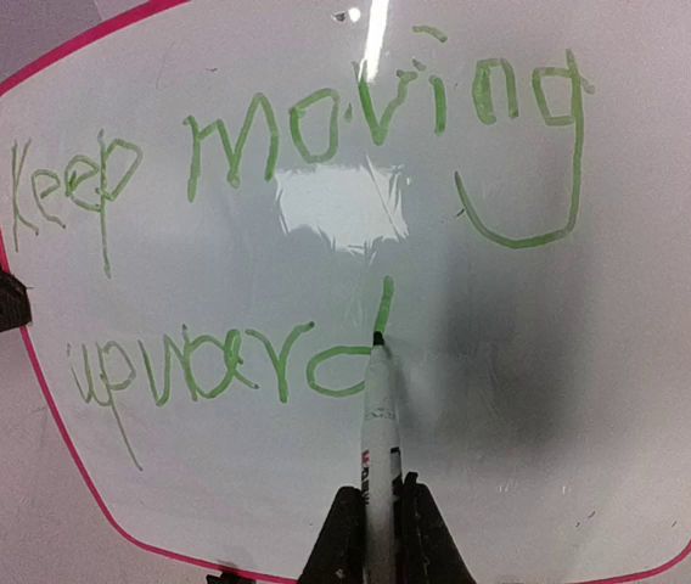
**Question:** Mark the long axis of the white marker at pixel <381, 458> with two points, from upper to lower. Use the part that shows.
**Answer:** <380, 332> and <382, 583>

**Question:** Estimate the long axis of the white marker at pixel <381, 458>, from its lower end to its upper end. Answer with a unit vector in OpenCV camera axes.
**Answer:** (0.07, -0.47, 0.88)

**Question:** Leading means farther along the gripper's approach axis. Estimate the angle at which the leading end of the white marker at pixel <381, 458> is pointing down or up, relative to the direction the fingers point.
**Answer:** 2° up

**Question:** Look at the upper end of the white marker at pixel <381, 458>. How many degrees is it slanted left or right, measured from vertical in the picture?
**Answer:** 1° left

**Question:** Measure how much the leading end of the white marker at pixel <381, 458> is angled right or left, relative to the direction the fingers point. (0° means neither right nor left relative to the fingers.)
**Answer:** 0°

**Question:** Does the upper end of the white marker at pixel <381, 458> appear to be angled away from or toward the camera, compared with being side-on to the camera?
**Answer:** Away

